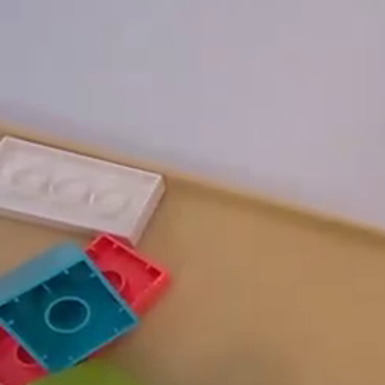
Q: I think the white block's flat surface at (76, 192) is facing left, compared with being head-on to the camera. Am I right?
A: yes
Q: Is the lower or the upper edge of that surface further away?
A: the upper edge
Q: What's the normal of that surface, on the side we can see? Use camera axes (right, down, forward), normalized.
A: [-0.14, -0.56, -0.82]
